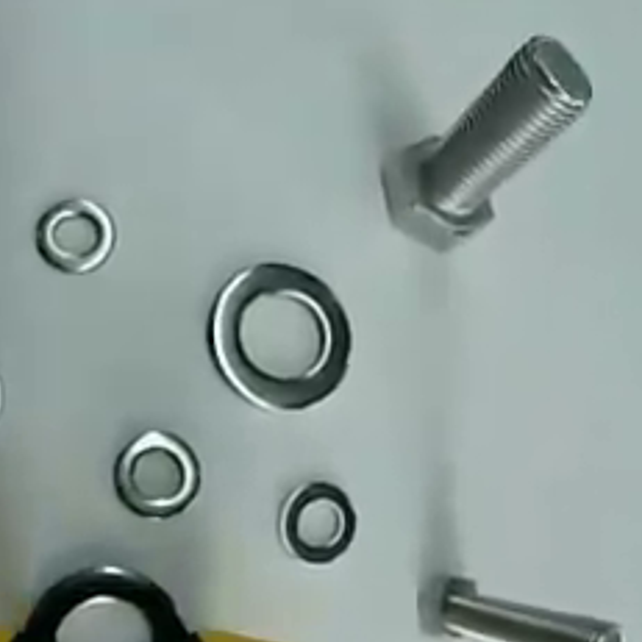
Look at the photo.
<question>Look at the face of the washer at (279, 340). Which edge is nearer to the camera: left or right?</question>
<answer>left</answer>
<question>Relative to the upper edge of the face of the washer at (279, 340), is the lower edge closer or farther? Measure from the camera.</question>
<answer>closer</answer>
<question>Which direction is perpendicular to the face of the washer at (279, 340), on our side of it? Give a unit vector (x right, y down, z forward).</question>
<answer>(0.37, -0.28, -0.89)</answer>
